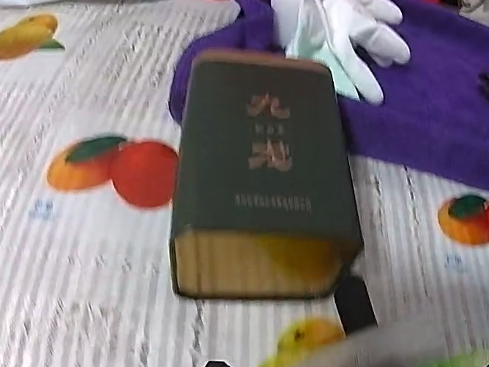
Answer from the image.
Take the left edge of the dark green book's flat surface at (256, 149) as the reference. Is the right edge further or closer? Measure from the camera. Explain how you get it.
Normal (right, down, forward): x=0.10, y=-0.63, z=-0.77
Result: further

